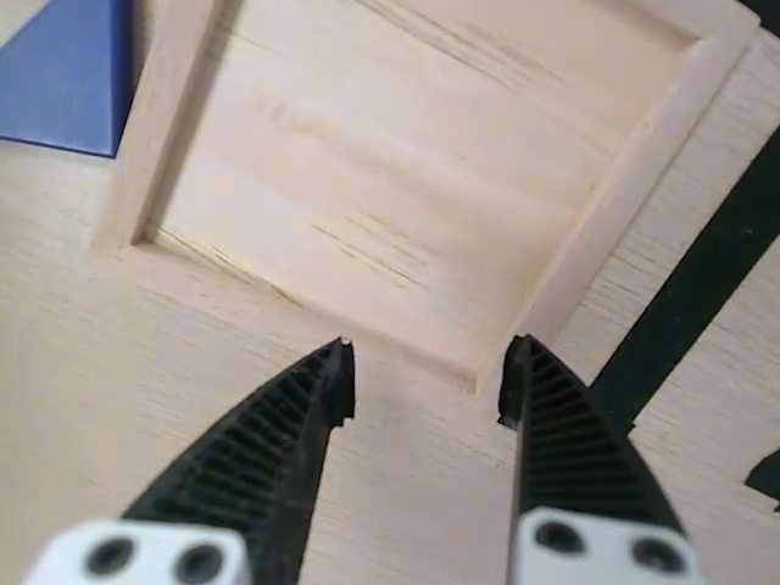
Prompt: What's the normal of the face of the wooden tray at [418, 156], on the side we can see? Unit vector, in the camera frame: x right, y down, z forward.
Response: [-0.01, 0.36, -0.93]

